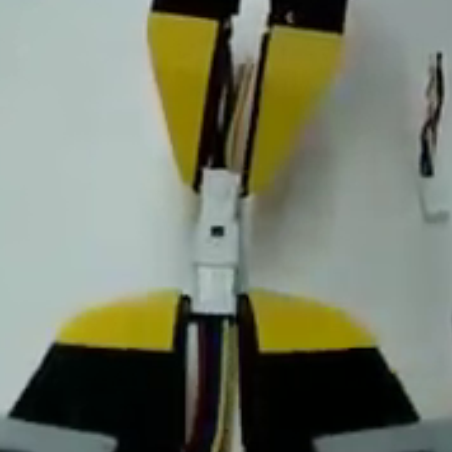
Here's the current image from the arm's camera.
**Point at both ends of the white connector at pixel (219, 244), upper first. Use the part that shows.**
(221, 171) and (216, 316)

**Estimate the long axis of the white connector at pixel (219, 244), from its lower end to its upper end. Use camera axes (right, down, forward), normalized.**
(0.03, -0.89, 0.46)

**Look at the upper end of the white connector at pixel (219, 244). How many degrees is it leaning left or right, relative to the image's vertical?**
Right by 2 degrees.

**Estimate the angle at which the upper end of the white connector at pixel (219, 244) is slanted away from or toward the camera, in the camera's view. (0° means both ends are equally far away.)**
Away from the camera by 26 degrees.

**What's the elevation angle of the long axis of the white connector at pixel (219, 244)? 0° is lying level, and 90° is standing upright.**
9 degrees.

